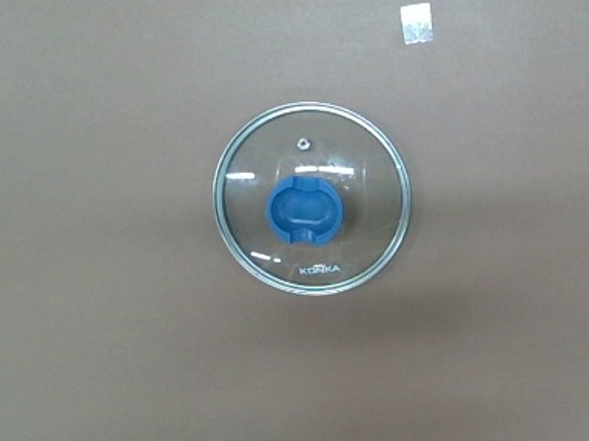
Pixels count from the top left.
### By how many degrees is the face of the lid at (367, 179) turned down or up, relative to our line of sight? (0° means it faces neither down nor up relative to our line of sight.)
8 degrees down.

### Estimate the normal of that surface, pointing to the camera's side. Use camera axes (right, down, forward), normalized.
(-0.14, 0.20, -0.97)

